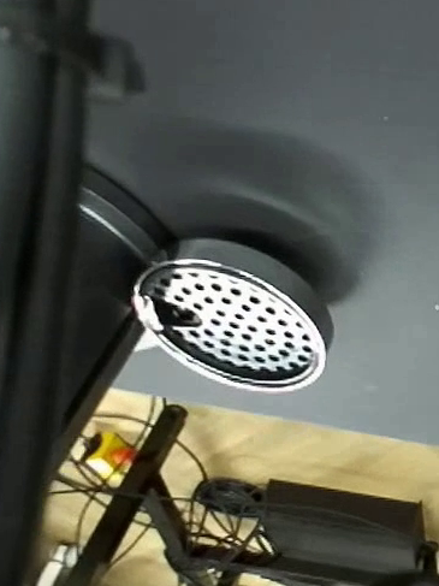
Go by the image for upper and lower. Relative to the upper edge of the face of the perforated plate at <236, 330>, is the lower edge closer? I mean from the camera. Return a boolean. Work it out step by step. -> Normal (right, down, forward): [-0.38, 0.70, -0.61]
Result: false
